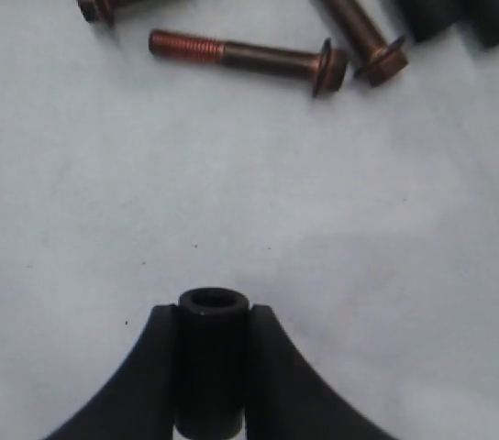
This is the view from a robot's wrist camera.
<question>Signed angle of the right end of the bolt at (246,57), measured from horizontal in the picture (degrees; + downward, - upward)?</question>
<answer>9</answer>
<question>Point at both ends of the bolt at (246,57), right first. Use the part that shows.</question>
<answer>(345,72) and (148,41)</answer>
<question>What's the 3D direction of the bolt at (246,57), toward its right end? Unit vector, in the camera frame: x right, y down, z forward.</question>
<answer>[0.98, 0.19, -0.01]</answer>
